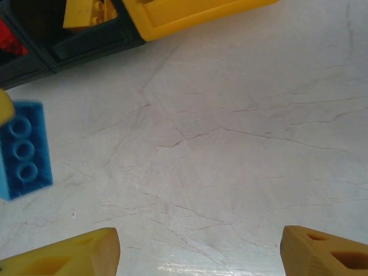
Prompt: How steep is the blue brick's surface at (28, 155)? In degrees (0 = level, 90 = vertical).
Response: 83°.

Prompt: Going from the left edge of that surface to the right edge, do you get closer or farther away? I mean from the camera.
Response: Farther away.

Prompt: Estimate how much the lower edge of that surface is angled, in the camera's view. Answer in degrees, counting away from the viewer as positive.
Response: 7

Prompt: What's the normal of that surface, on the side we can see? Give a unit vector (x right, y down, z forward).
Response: (0.83, 0.07, -0.55)

